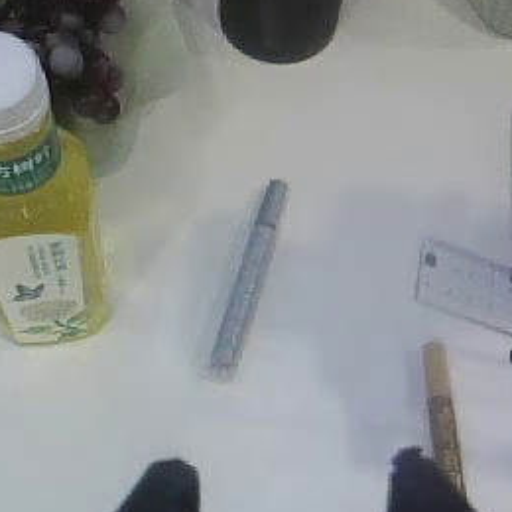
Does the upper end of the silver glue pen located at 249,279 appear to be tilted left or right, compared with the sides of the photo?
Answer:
right
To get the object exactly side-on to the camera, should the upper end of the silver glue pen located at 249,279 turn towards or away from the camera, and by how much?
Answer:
turn it 24 deg towards the camera
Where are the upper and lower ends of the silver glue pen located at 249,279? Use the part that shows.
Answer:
279,179 and 218,379
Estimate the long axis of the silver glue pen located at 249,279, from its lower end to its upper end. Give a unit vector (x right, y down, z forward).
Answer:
x=0.26, y=-0.86, z=0.43
